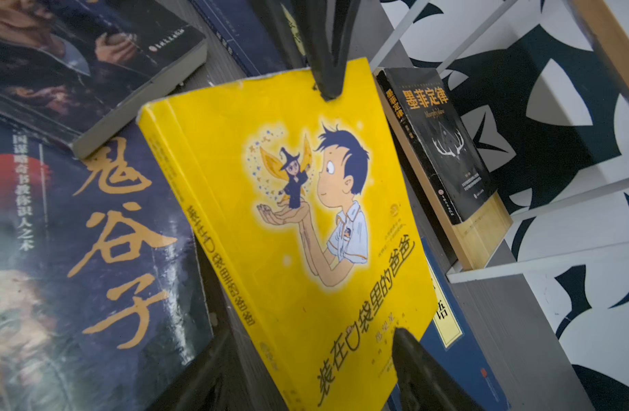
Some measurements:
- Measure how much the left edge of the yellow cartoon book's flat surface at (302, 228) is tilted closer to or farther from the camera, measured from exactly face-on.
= Closer by 34°
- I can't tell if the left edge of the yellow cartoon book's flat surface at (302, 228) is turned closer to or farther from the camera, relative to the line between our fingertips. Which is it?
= Closer
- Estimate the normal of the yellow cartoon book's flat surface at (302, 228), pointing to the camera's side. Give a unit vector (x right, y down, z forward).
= x=0.61, y=-0.05, z=-0.79
